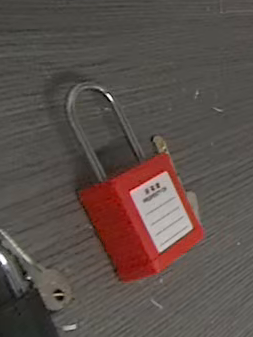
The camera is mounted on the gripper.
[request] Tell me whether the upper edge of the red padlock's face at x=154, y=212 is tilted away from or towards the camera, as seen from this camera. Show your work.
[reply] Normal (right, down, forward): [0.70, -0.25, -0.67]
Result: away from the camera
